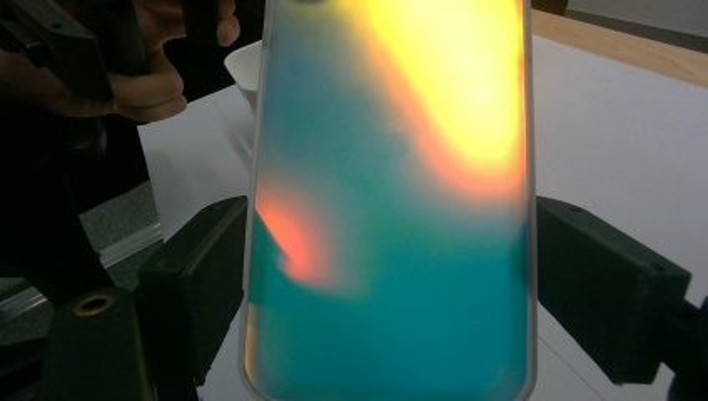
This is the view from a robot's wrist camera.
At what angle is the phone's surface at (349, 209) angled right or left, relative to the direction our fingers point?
Left by 3°.
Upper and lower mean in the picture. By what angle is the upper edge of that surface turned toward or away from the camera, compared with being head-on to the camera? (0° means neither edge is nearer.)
Away from the camera by 2°.
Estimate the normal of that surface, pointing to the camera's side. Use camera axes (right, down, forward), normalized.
[-0.05, -0.06, -1.00]
